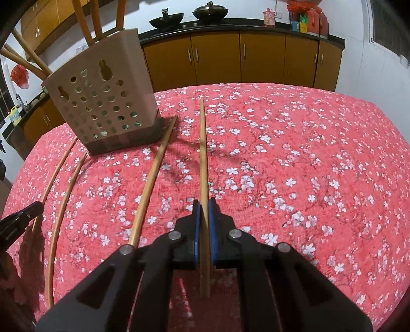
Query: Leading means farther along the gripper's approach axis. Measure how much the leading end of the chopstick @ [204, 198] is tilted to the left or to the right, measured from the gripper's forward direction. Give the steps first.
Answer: Ends: upper [202, 98]; lower [206, 297]
Axis, lower to upper (right, down, forward): (-0.02, -0.76, 0.64)
Fingers: (-0.01, -0.25, 0.97)
Result: Left by 1°.
